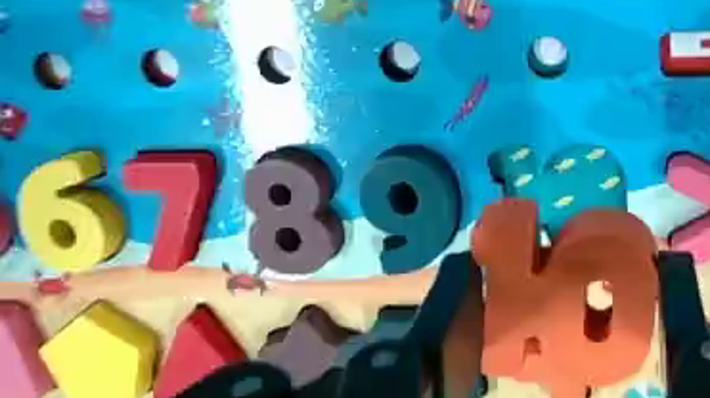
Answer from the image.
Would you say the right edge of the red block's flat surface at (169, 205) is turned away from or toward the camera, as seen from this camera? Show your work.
Normal (right, down, forward): [-0.38, 0.42, -0.82]
Result: toward
